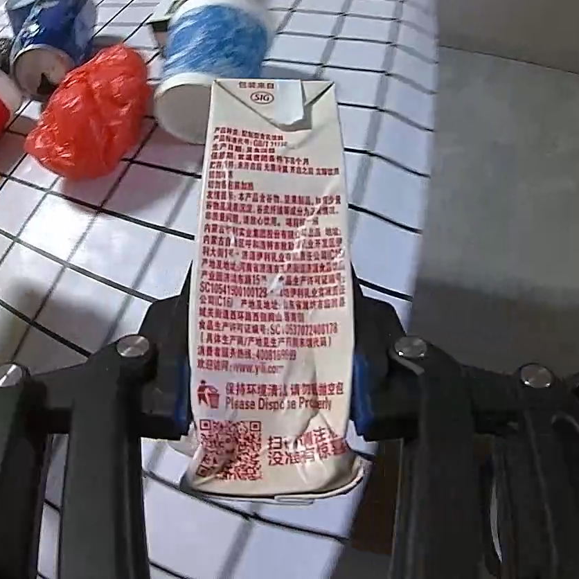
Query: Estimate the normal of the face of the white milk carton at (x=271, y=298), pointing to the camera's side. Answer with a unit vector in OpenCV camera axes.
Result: x=0.12, y=-0.26, z=-0.96
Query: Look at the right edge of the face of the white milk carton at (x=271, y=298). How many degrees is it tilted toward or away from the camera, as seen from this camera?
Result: away from the camera by 5°
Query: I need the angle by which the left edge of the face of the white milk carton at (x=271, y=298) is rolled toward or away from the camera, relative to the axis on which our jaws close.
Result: toward the camera by 4°
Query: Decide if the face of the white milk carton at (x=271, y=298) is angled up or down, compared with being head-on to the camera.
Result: up
